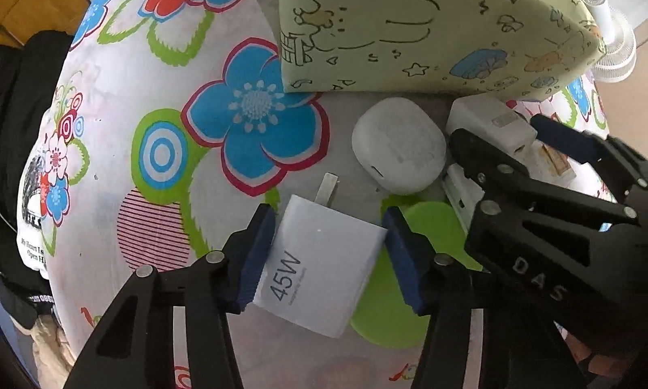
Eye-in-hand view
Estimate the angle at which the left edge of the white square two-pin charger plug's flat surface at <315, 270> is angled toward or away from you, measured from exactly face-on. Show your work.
Normal (right, down, forward): (-0.03, -0.11, -0.99)
Result: Away from me by 4 degrees.
